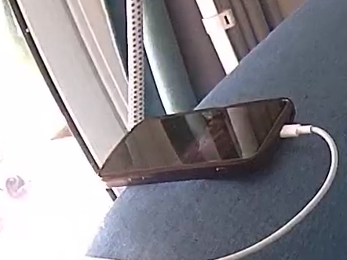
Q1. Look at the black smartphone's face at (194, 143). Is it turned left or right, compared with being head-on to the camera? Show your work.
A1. Normal (right, down, forward): (-0.44, -0.79, -0.42)
Result: Left

